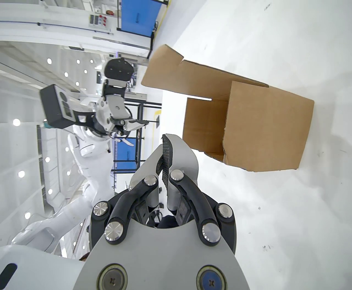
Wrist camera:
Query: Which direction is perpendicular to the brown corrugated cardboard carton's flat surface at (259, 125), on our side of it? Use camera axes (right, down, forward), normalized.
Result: [0.23, 0.21, -0.95]
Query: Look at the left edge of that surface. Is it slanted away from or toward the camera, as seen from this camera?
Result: toward the camera
